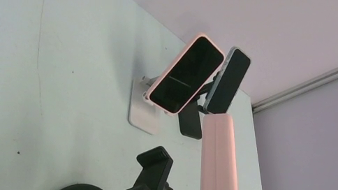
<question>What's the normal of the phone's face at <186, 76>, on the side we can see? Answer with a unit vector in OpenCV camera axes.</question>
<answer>x=0.28, y=0.50, z=-0.82</answer>
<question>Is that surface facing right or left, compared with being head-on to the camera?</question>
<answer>right</answer>
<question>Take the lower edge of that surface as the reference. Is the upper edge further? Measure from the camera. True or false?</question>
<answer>false</answer>
